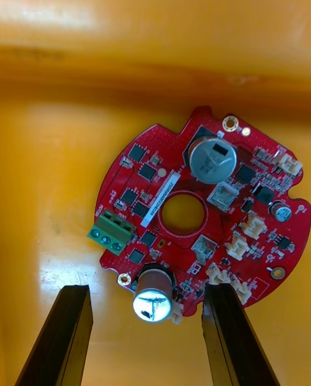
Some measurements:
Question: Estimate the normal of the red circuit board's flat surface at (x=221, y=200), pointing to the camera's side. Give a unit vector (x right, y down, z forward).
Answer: x=-0.06, y=0.29, z=-0.96

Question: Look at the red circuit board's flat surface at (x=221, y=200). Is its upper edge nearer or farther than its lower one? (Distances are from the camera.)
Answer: nearer

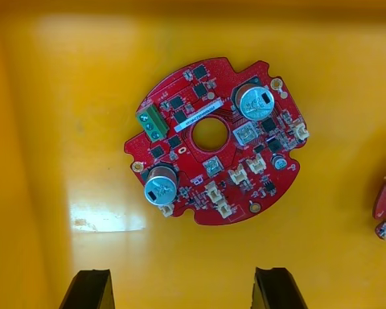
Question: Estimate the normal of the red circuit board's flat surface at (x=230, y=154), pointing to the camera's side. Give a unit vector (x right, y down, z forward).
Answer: x=0.01, y=0.38, z=-0.92

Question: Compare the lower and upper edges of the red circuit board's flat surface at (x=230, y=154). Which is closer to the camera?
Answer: the upper edge

